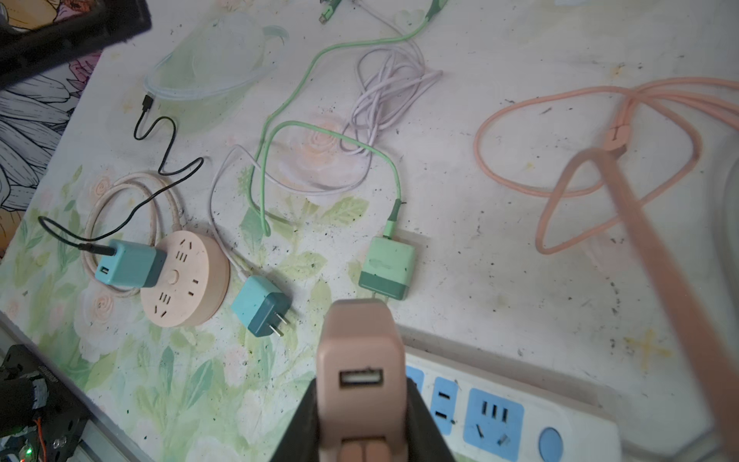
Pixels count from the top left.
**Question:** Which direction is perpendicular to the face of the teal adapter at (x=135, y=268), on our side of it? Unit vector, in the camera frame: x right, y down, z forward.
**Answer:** x=0.92, y=0.22, z=-0.32

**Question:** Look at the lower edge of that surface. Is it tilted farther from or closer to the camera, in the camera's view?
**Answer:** farther

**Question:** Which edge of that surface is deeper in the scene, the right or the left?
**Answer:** right

